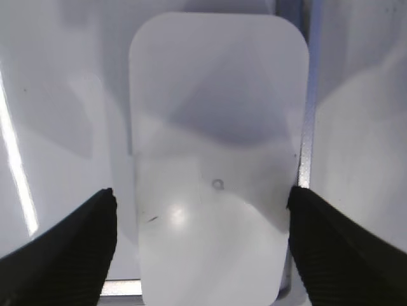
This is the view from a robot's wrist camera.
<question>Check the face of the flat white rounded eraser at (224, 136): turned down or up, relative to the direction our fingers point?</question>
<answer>up</answer>
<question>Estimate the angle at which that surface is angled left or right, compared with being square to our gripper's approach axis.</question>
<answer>left by 1°</answer>
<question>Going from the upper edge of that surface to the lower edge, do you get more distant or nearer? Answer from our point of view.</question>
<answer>more distant</answer>
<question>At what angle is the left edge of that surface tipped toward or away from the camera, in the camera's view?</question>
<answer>toward by 4°</answer>
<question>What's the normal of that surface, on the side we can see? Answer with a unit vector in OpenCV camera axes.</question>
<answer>(0.01, 0.31, -0.95)</answer>
